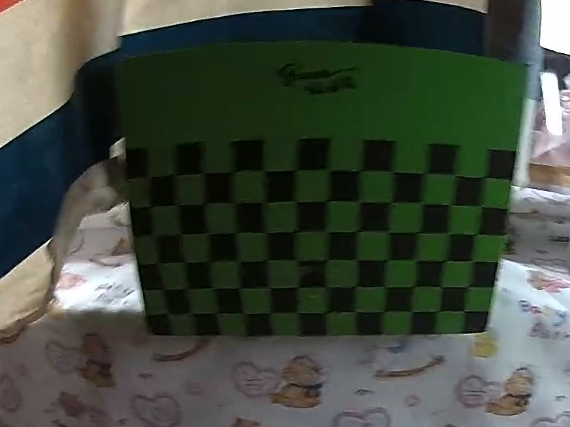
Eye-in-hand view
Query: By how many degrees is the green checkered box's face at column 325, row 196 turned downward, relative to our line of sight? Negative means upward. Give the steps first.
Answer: Normal (right, down, forward): [-0.10, 0.28, -0.95]
Result: 14
